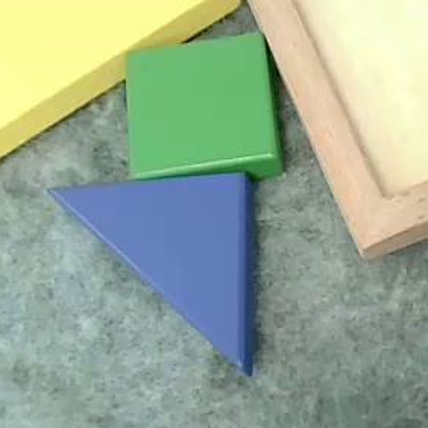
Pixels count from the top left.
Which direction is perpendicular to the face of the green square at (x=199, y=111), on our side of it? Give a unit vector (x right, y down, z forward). (-0.32, -0.43, -0.84)
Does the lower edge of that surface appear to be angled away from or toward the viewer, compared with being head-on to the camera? Toward
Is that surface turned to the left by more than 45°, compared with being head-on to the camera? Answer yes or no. No
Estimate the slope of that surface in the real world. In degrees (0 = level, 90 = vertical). 2°
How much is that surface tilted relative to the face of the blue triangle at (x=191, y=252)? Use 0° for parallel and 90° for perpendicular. 2°
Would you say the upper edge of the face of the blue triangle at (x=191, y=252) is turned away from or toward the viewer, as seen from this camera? Away
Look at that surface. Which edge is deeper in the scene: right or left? Left
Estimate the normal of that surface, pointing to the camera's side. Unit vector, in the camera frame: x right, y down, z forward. (-0.32, -0.40, -0.86)
